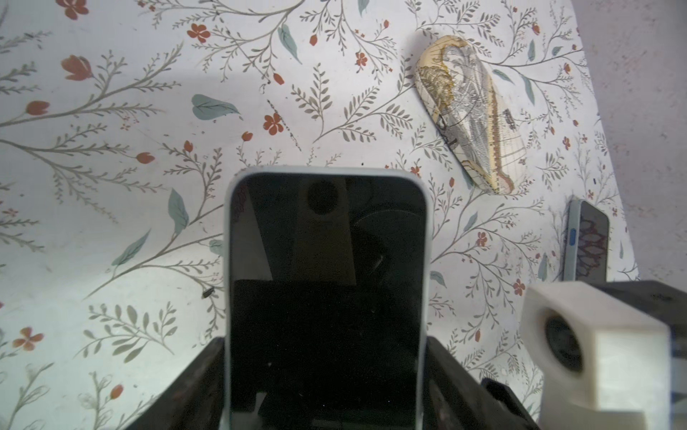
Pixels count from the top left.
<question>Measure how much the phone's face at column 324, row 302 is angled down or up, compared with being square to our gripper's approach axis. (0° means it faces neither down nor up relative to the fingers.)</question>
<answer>Up by 25 degrees</answer>
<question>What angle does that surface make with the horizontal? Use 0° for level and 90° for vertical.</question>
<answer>19 degrees</answer>
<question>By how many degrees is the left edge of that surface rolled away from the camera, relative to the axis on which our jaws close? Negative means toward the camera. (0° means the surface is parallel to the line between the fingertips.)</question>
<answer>-1</answer>
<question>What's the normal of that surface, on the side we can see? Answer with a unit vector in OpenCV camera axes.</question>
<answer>[0.09, 0.04, -1.00]</answer>
